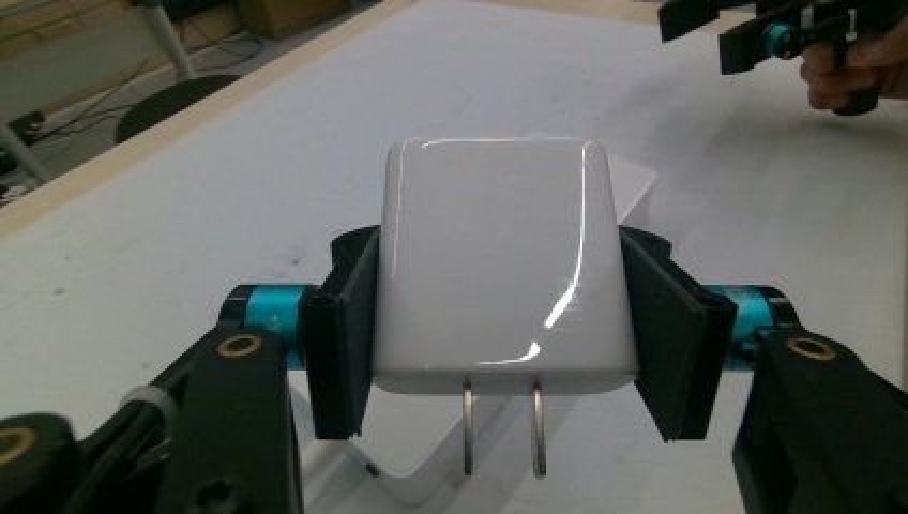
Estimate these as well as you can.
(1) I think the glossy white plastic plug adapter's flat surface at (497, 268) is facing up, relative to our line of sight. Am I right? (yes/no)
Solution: Yes.
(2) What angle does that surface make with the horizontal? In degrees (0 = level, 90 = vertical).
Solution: 21 degrees.
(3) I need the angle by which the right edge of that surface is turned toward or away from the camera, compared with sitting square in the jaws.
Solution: 3 degrees toward the camera.
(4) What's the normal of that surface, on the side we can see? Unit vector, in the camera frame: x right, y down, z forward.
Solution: [-0.05, -0.39, -0.92]
